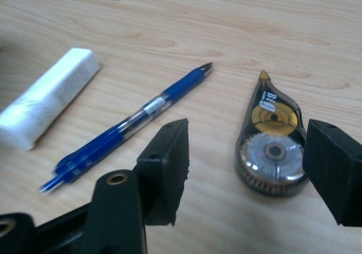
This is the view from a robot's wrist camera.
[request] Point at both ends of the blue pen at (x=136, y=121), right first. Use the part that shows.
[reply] (x=213, y=65) and (x=41, y=190)
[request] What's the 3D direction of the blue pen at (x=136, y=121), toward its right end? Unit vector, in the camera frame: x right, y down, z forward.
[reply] [0.72, -0.61, 0.34]
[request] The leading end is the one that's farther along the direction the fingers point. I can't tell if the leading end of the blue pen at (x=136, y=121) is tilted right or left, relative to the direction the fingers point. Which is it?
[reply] Right.
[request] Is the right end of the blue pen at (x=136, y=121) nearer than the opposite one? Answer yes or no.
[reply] No.
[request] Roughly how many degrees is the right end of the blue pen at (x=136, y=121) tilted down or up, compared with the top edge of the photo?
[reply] 36 degrees up.
